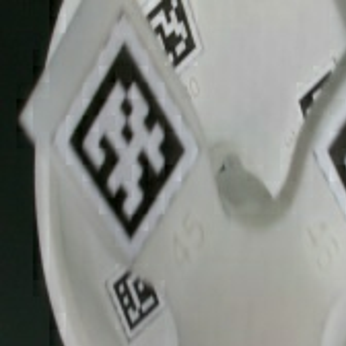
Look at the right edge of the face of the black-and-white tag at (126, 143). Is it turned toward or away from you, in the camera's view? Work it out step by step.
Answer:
Normal (right, down, forward): x=-0.15, y=0.12, z=-0.98
Result: Toward me
